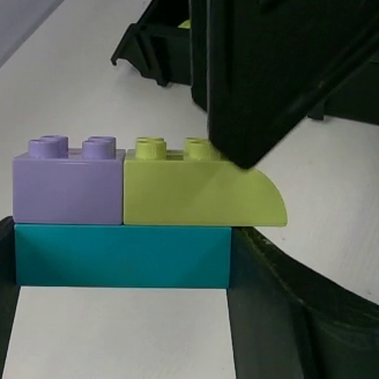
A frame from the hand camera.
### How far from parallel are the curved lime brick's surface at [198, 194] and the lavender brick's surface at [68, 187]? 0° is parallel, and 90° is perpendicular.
2°.

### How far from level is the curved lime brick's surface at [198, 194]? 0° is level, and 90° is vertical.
44°.

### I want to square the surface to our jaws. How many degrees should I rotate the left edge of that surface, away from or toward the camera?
0°.

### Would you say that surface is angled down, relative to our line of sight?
Yes.

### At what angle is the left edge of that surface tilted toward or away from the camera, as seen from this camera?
Toward by 7°.

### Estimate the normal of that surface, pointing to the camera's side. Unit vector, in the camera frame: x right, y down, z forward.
(0.11, 0.15, -0.98)

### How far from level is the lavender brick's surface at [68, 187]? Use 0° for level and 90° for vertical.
46°.

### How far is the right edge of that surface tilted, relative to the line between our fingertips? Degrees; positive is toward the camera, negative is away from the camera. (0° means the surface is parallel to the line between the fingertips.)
1

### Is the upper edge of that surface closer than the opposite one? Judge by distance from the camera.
Yes.

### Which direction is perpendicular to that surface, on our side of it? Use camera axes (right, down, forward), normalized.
(0.10, 0.19, -0.98)

